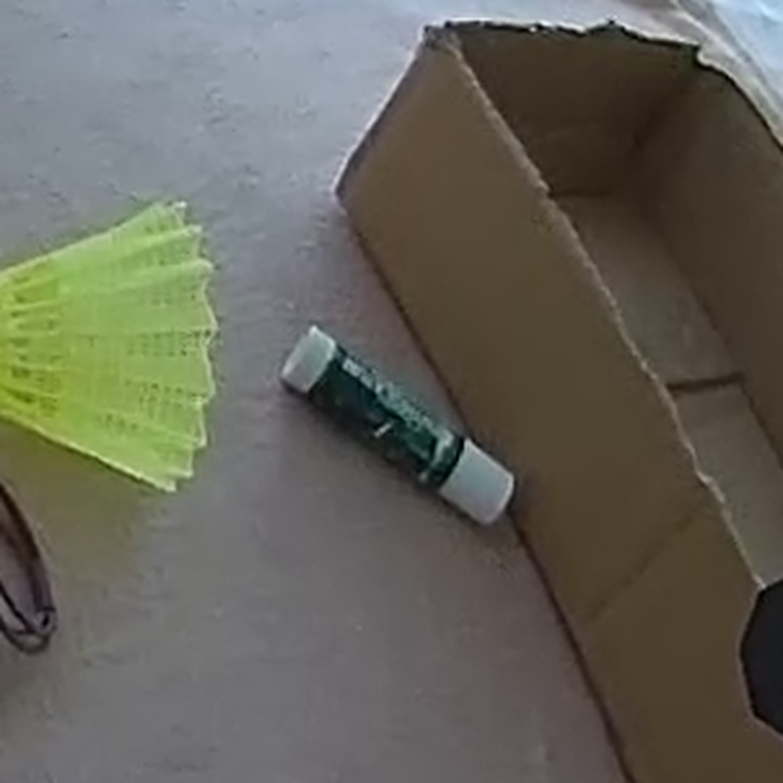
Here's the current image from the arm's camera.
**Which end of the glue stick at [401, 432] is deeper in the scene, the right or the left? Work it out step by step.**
Ends: left [290, 351]; right [510, 516]
Axis, right to left (right, down, forward): (-0.81, -0.54, -0.23)
Result: right

